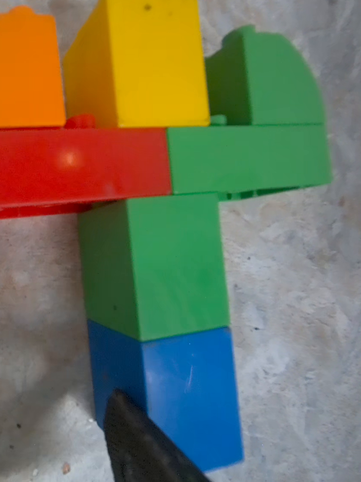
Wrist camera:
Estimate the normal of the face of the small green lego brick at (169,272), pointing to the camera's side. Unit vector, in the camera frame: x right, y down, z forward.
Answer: (0.67, -0.11, -0.73)
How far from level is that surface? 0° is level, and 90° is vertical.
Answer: 5 degrees
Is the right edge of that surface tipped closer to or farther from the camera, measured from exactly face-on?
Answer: farther
